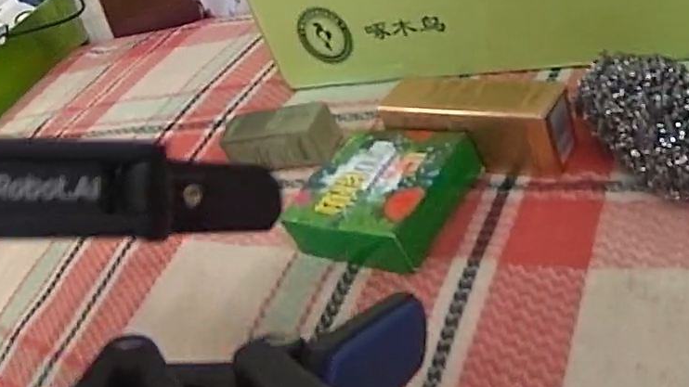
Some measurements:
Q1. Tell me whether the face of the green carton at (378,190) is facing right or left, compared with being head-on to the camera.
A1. left

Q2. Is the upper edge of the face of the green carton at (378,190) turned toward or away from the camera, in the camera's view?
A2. away

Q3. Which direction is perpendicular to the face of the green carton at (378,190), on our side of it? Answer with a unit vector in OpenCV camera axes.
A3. x=-0.41, y=-0.74, z=-0.53

